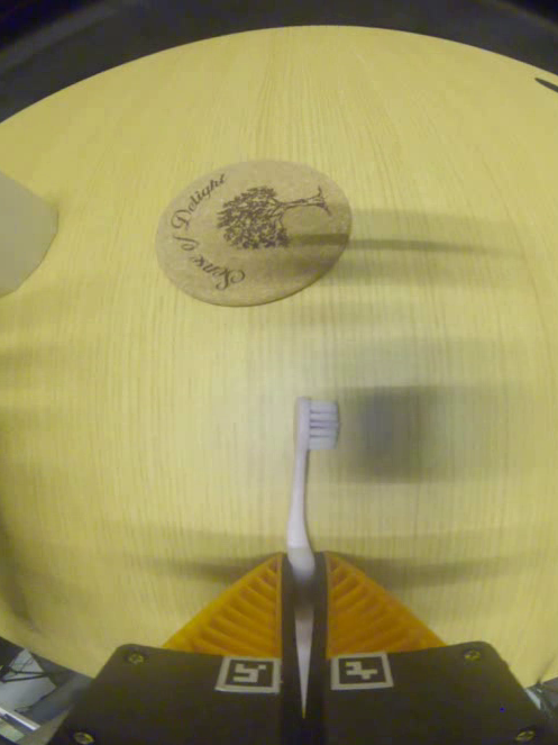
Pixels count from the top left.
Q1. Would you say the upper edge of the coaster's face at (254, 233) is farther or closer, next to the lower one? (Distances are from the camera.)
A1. Farther

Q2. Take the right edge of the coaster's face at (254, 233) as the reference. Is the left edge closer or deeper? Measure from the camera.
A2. Deeper

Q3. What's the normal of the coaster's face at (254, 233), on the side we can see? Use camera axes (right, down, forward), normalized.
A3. (-0.08, -0.19, -0.98)

